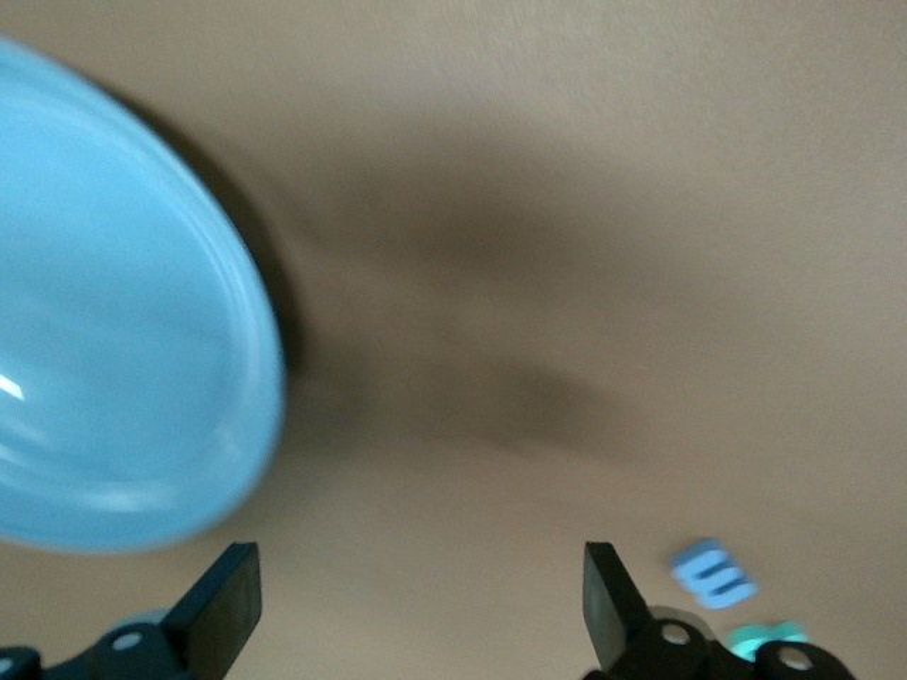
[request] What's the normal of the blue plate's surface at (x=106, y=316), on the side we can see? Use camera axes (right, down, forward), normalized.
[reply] [-0.08, 0.39, -0.92]
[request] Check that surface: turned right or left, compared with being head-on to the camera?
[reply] left
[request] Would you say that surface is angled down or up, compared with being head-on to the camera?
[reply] down
